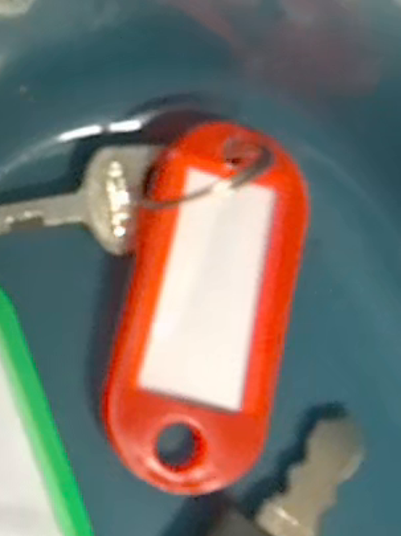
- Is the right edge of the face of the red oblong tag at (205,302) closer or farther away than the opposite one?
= farther away
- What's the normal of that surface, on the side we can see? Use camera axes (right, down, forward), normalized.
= [0.31, 0.03, -0.95]
